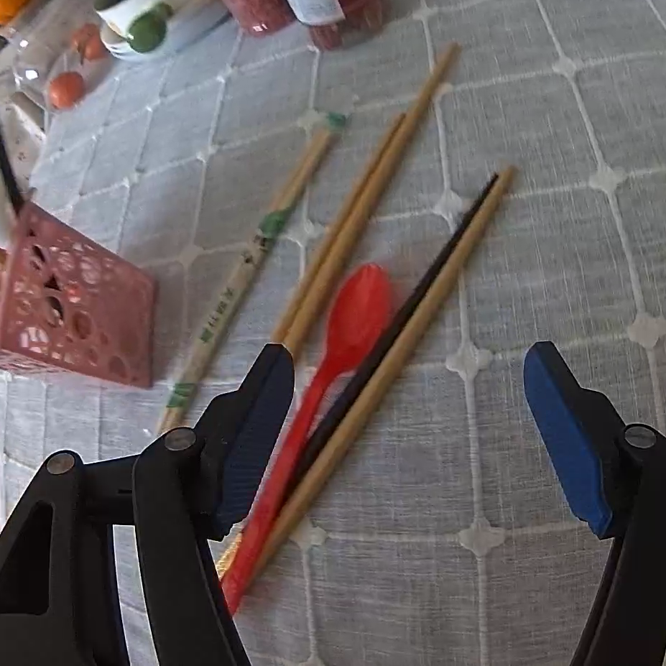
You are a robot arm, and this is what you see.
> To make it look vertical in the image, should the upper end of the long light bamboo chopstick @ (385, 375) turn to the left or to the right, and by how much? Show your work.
Ends: upper (514, 167); lower (248, 573)
Result: Turn it 33 degrees to the left
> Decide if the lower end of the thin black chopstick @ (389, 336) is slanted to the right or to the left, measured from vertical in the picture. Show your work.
Ends: lower (278, 494); upper (496, 174)
Result: To the left
